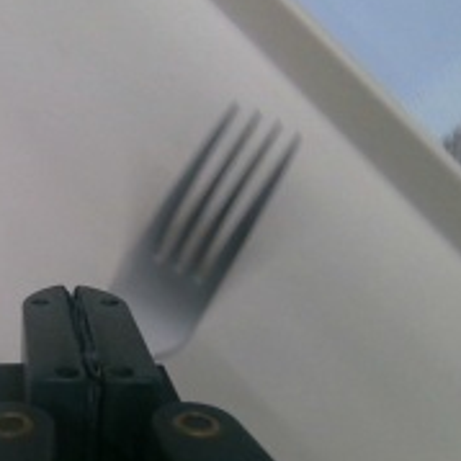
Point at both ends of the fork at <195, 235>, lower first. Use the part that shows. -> <130, 341> and <268, 117>
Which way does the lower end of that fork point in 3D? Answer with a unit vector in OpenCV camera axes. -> [-0.46, 0.81, -0.36]
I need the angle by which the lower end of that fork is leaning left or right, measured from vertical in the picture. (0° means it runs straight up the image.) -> 32° left
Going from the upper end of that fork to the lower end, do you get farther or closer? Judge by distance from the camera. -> Closer
